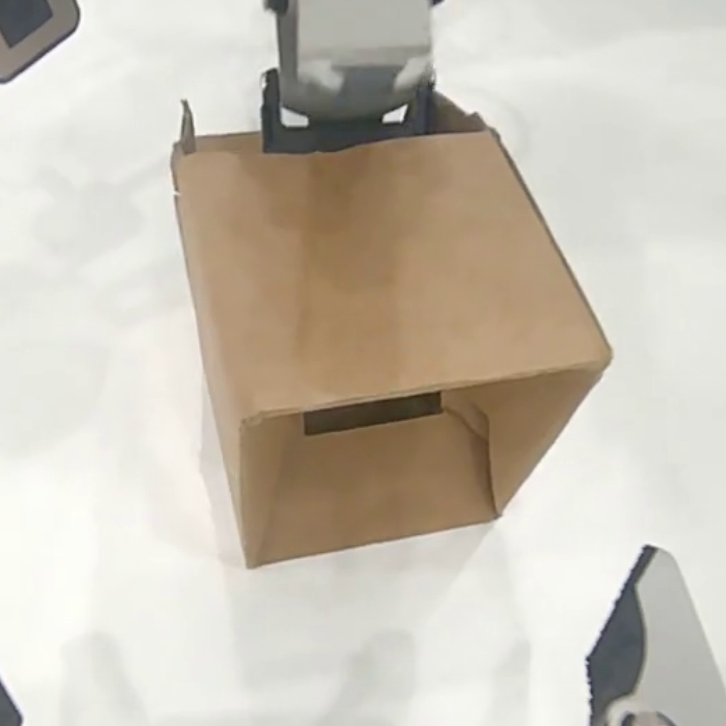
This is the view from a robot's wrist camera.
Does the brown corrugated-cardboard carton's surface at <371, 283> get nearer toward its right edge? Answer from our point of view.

No

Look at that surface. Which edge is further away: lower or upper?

Upper

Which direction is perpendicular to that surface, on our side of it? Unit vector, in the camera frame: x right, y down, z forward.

x=0.09, y=-0.63, z=-0.77

